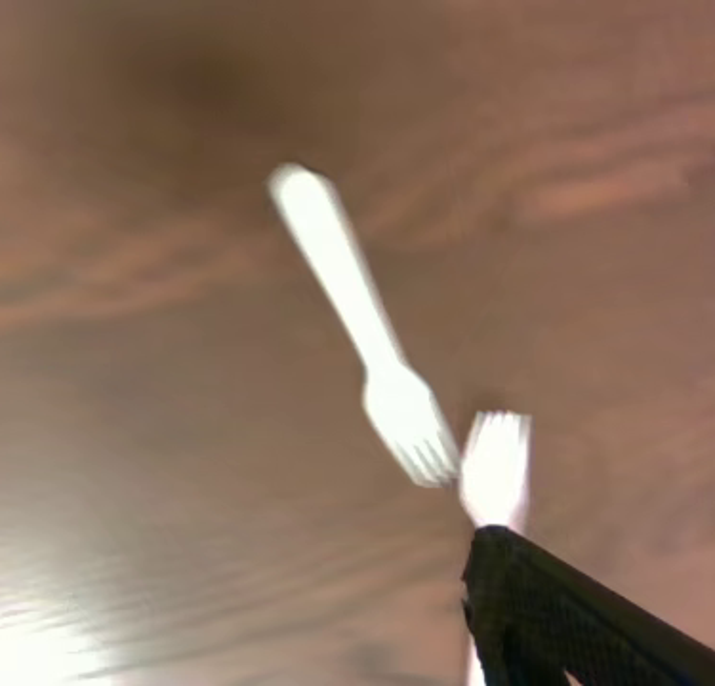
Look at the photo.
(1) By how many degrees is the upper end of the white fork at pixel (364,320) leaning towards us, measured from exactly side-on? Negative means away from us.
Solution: 4
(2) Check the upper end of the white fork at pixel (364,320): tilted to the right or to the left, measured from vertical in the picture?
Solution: Left
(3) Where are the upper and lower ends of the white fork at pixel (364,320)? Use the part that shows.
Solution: (293,161) and (436,486)
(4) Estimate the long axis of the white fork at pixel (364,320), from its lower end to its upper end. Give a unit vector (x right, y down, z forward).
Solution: [-0.39, -0.92, -0.09]
